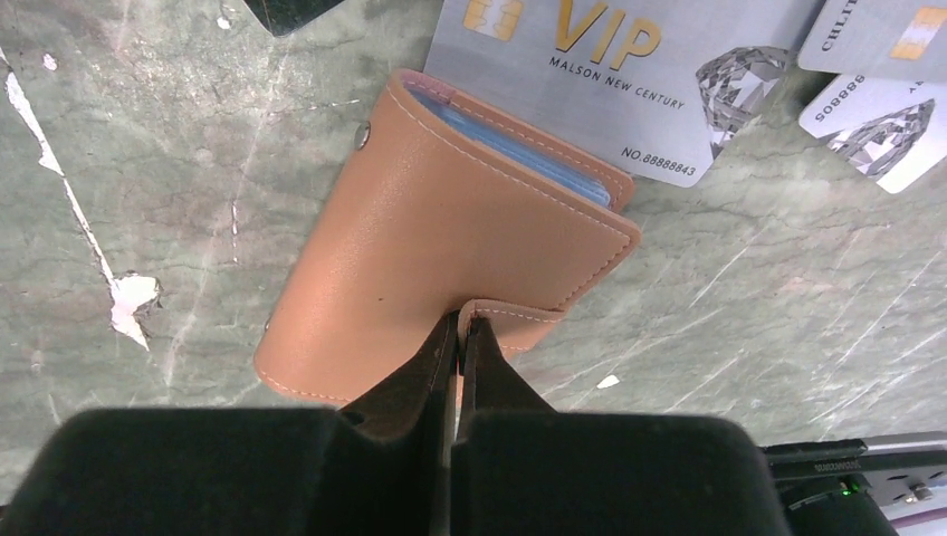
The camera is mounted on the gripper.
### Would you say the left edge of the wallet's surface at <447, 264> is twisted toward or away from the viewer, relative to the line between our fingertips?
Toward.

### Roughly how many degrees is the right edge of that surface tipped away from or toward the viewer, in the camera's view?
Away by 7 deg.

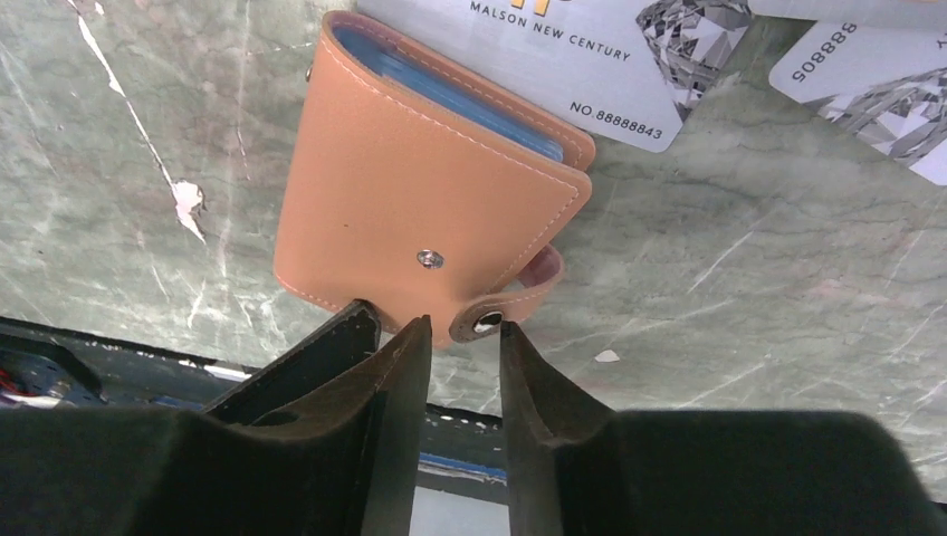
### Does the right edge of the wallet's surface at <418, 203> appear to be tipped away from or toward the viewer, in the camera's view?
Toward.

